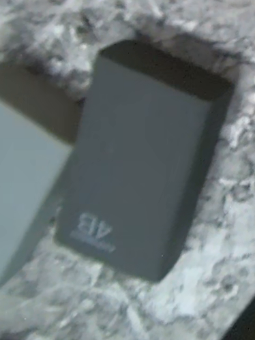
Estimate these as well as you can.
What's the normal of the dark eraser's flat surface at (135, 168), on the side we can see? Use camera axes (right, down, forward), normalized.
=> [-0.57, 0.47, -0.68]
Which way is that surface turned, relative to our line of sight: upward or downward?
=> down
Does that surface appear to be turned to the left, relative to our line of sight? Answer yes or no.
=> yes
